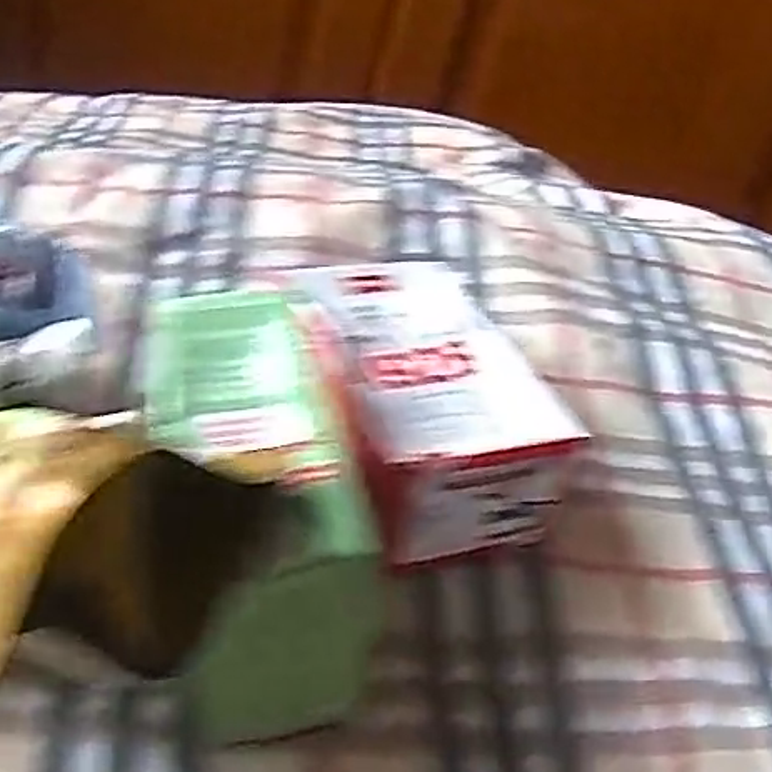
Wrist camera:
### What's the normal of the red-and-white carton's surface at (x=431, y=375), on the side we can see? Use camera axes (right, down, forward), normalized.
x=0.12, y=-0.80, z=-0.59

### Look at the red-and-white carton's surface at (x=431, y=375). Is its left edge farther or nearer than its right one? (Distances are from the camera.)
Nearer

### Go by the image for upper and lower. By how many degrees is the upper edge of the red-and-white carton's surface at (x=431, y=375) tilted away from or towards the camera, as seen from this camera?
Away by 55 degrees

